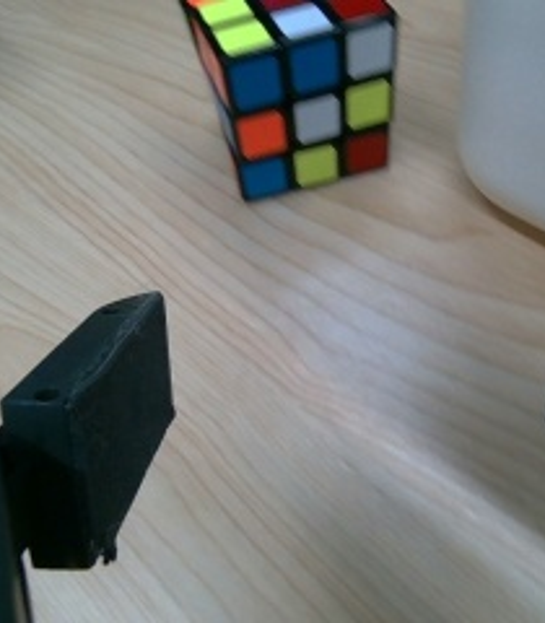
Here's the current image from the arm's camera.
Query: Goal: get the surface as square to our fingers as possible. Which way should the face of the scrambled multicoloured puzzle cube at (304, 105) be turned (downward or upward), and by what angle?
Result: turn it upward by 34 degrees
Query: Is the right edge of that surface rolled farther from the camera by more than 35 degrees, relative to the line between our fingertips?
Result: no
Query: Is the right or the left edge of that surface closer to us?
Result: the left edge
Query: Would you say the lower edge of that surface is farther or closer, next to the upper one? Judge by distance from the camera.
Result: farther
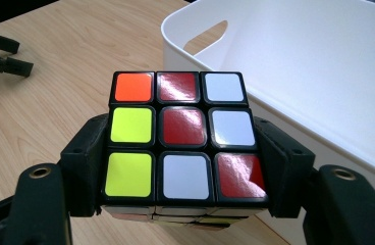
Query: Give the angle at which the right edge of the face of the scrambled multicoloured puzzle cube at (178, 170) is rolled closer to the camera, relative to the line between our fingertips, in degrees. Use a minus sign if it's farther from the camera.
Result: 1
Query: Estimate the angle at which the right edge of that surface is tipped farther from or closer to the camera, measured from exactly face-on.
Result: farther from the camera by 4 degrees
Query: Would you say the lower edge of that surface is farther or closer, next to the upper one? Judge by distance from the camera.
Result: closer
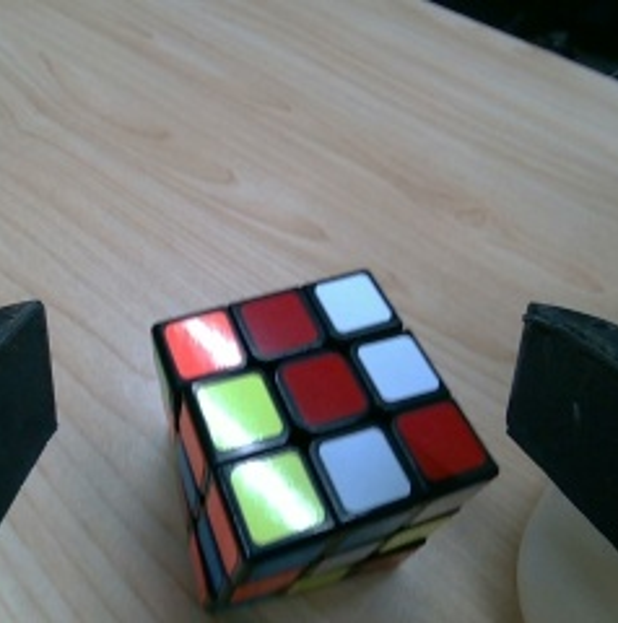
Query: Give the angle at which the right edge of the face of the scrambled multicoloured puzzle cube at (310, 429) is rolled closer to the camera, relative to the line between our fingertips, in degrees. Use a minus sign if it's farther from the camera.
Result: -4
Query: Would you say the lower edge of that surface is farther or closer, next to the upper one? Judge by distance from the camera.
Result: closer
